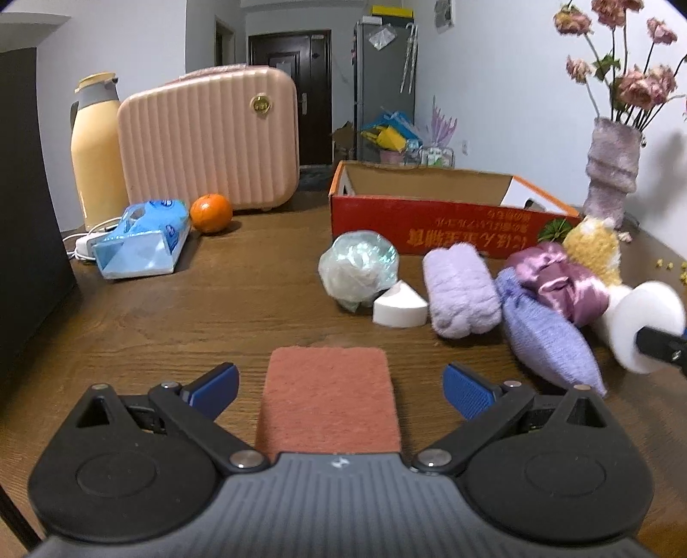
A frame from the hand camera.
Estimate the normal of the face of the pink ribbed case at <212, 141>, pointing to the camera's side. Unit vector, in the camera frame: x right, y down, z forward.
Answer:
(0.10, 0.50, -0.86)
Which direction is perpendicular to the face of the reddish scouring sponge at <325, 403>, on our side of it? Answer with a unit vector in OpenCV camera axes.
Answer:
(-0.01, -0.86, -0.51)
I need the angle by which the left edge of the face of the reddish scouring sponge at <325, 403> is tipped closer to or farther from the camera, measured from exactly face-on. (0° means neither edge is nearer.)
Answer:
farther from the camera by 3°
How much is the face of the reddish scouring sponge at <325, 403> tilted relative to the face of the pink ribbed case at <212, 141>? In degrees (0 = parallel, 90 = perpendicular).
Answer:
90°
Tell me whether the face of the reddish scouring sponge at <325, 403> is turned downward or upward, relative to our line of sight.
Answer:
upward
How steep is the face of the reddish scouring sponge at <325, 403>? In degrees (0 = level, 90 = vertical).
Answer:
0°
